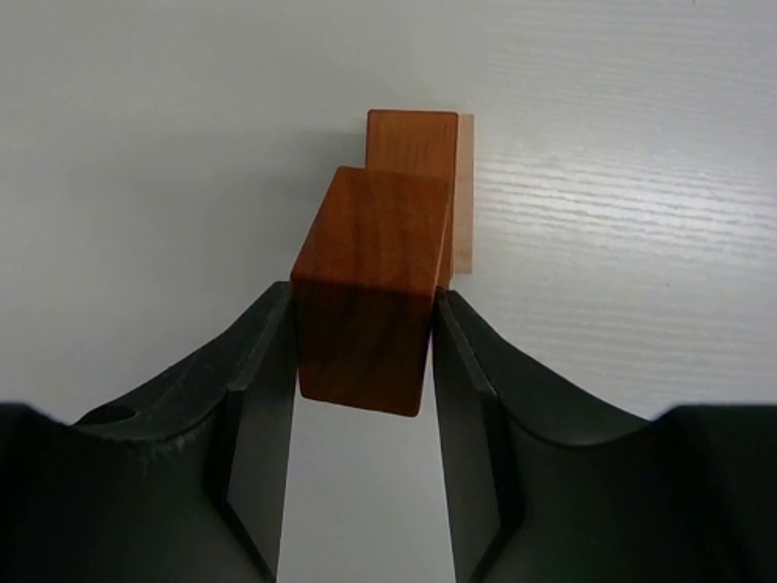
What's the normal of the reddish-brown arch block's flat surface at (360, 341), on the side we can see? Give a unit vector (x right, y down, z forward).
[-0.17, 0.55, -0.82]
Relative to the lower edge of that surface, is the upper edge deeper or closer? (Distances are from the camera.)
Closer
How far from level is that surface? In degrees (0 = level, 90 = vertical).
26 degrees
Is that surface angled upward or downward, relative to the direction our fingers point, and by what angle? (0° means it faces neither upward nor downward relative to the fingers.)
Up by 22 degrees
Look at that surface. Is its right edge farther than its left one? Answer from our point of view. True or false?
False
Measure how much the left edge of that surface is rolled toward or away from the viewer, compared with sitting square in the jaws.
Away by 11 degrees
